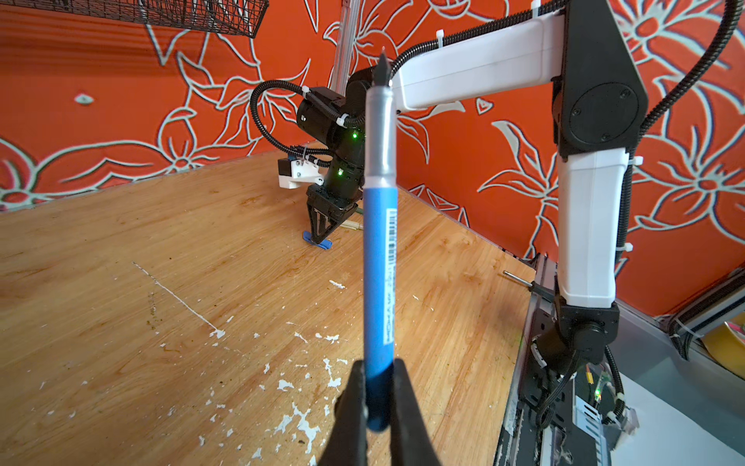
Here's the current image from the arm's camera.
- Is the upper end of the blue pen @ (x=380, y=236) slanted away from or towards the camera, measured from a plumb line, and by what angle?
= 30° away from the camera
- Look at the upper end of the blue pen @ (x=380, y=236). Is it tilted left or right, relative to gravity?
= left
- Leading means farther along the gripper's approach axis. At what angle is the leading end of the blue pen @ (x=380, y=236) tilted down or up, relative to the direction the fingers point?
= 68° up
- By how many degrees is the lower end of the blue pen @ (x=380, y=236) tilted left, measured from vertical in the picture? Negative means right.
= 1
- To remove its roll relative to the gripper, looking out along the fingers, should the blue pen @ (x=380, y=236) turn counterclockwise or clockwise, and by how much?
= turn it 1° counterclockwise
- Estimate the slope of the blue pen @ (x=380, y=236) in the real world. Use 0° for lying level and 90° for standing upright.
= 55°
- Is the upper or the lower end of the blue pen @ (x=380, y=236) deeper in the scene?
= the lower end
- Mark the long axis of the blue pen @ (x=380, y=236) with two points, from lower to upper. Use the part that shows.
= (x=378, y=431) and (x=381, y=52)
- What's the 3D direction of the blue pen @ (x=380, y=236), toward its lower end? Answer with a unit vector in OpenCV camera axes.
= (-0.01, 0.99, 0.11)
